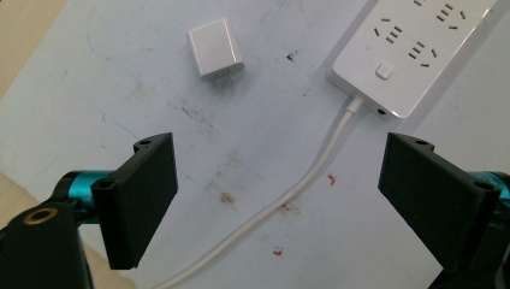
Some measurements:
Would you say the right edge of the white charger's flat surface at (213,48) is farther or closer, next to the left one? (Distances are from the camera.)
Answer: Closer.
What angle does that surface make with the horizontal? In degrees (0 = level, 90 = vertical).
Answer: 1 degree.
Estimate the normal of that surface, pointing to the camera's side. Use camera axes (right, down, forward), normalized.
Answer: x=-0.08, y=-0.02, z=-1.00
